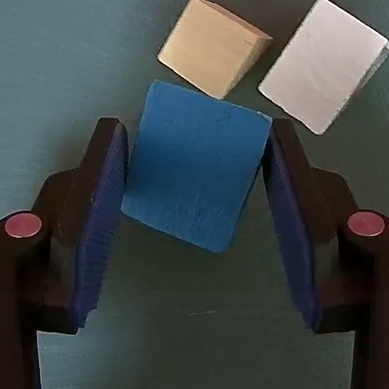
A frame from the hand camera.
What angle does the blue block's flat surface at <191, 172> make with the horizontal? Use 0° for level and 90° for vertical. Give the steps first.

Normal (right, down, forward): (-0.30, 0.39, -0.87)
Up: (0.08, -0.38, -0.92)
Result: 51°

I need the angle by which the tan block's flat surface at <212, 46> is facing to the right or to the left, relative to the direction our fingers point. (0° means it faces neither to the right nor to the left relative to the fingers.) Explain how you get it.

Normal (right, down, forward): (-0.35, 0.28, -0.89)
Fingers: (0.00, -0.61, 0.79)
Result: 22° to the left

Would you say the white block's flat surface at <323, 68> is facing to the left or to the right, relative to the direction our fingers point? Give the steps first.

Normal (right, down, forward): (-0.38, 0.25, -0.89)
Fingers: (0.00, -0.61, 0.79)
Result: to the left

